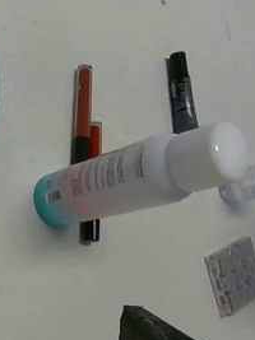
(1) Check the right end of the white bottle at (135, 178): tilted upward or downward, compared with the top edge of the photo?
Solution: up
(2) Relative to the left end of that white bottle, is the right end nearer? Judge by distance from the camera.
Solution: yes
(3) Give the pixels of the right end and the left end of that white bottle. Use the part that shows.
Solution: (247, 147) and (35, 206)
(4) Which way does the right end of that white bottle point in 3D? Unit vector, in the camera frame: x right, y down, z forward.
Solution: [0.76, -0.22, -0.61]
